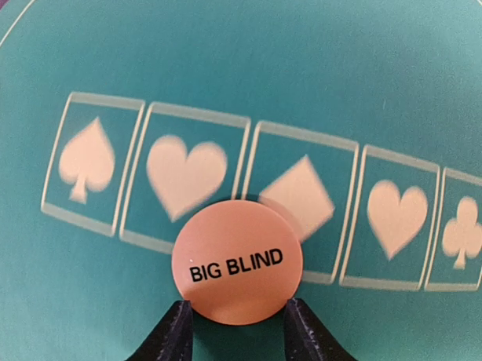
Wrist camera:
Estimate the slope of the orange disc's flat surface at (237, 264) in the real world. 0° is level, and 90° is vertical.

0°

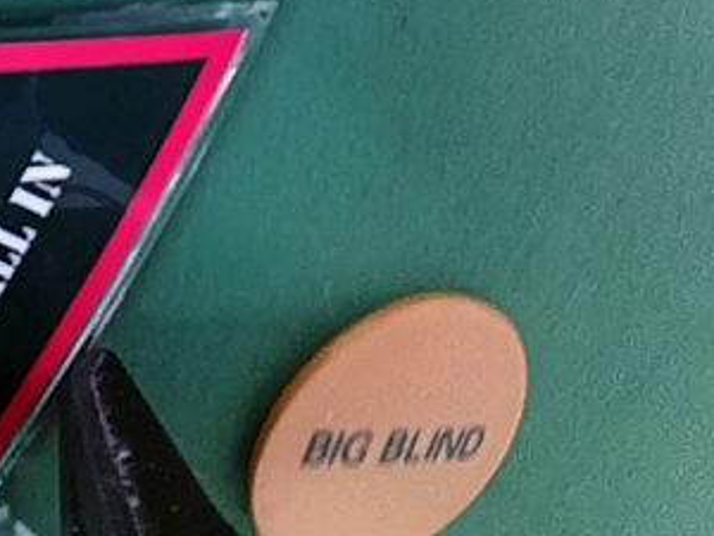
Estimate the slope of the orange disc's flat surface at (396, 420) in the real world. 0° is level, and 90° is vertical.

5°

